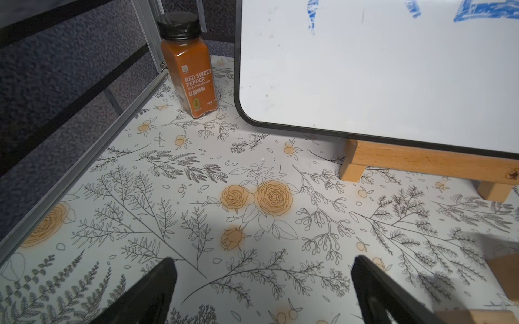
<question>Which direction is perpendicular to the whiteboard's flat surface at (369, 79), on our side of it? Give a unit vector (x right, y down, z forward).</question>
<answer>[-0.10, 0.45, -0.89]</answer>
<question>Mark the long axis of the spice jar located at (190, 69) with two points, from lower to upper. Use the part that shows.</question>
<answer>(203, 116) and (175, 11)</answer>
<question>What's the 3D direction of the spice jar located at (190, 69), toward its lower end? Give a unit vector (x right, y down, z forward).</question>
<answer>[0.00, 0.65, 0.76]</answer>
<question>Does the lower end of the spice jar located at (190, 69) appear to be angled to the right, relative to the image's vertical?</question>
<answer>Yes.</answer>
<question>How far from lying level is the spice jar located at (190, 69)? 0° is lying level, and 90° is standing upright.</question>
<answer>87 degrees.</answer>
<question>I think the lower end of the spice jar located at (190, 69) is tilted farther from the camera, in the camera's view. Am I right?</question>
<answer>Yes.</answer>
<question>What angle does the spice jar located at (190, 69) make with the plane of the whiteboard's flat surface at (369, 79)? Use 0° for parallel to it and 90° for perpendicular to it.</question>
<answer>23 degrees.</answer>
